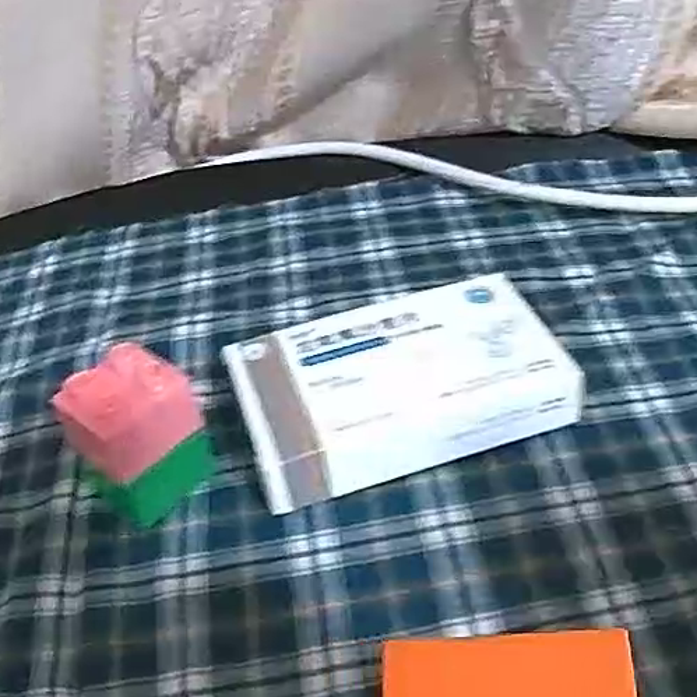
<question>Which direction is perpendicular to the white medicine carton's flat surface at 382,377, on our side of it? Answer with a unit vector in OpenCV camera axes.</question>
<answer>[-0.10, -0.79, -0.61]</answer>
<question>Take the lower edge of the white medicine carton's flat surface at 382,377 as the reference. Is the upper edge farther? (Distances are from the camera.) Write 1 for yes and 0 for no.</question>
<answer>1</answer>
